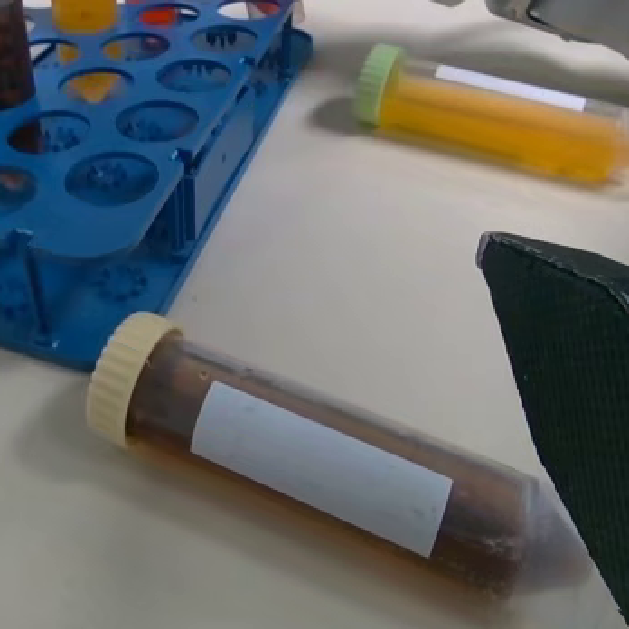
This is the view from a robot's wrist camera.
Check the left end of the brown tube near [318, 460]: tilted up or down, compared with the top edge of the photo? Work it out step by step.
Ends: left [97, 364]; right [587, 575]
Result: up
